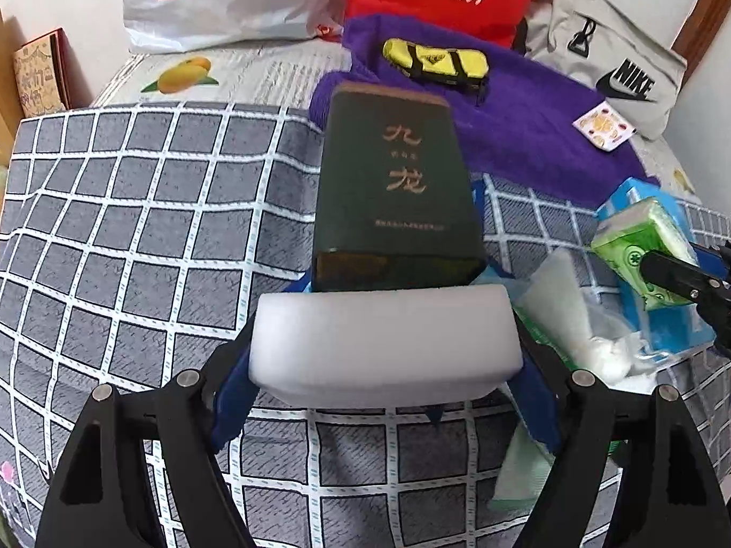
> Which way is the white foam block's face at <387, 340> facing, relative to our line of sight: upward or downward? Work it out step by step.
Normal (right, down, forward): x=-0.03, y=-0.43, z=-0.90
Result: Upward.
